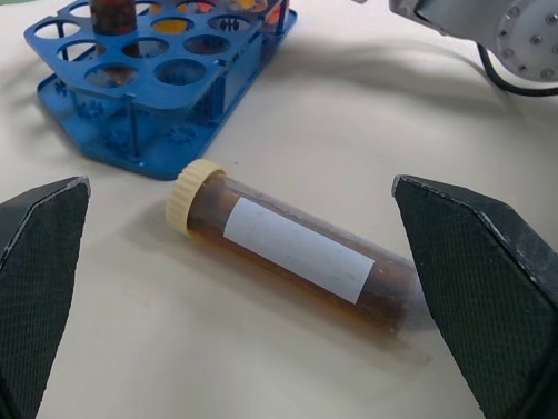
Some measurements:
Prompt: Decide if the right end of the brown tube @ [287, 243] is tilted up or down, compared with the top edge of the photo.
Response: down

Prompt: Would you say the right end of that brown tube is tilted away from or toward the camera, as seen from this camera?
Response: toward

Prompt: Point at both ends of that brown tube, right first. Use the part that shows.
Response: [414, 310] and [175, 185]

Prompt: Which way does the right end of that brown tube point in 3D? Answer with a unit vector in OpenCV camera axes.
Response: x=0.87, y=0.43, z=-0.23

